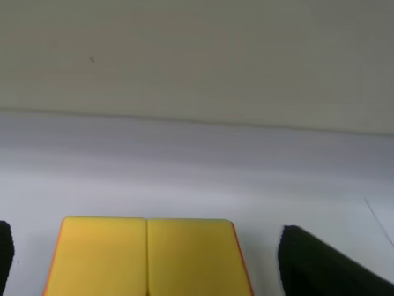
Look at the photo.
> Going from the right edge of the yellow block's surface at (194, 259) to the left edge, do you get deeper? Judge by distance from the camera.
no
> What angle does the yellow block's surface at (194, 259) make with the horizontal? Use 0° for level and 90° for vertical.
2°
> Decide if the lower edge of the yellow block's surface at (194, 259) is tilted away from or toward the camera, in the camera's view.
toward the camera
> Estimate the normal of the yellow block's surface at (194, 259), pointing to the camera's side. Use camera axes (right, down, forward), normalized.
x=0.17, y=-0.77, z=-0.61
